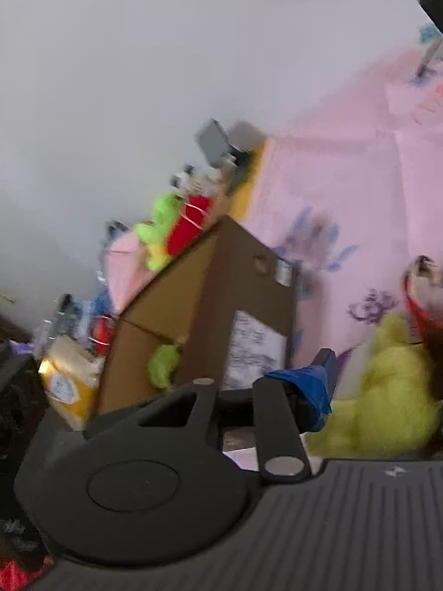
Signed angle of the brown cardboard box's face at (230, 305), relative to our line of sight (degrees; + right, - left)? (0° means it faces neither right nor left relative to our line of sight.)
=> 38
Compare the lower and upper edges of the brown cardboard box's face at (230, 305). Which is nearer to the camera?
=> the lower edge
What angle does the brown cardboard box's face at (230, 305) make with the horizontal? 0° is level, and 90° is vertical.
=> 90 degrees
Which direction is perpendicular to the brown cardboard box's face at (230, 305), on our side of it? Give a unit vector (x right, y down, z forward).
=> [0.56, -0.36, -0.75]
